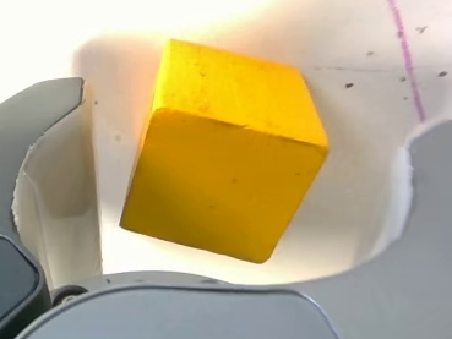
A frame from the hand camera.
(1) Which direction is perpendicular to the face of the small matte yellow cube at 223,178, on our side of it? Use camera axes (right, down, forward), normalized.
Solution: [0.04, 0.57, -0.82]
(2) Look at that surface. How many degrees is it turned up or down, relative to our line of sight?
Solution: Down by 36°
